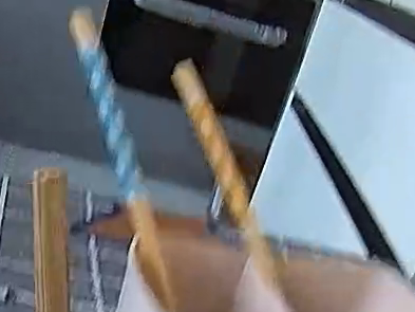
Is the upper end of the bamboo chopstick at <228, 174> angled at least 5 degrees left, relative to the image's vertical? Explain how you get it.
Ends: upper <178, 63>; lower <273, 289>
Result: yes
